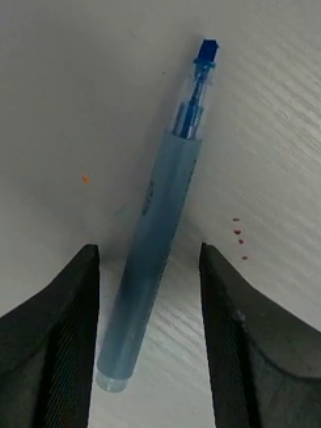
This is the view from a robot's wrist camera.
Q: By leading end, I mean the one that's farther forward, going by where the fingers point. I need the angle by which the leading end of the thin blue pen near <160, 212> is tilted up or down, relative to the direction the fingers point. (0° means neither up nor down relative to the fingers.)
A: 55° up
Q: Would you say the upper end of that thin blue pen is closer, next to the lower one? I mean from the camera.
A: Yes
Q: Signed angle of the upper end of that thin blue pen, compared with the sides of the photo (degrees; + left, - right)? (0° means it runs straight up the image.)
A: -16
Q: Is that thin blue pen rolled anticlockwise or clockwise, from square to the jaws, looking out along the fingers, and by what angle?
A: 19° clockwise
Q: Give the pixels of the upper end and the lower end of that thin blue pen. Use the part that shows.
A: <210, 39> and <108, 391>
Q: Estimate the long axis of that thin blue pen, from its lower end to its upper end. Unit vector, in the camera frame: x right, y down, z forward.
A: (0.27, -0.92, -0.29)
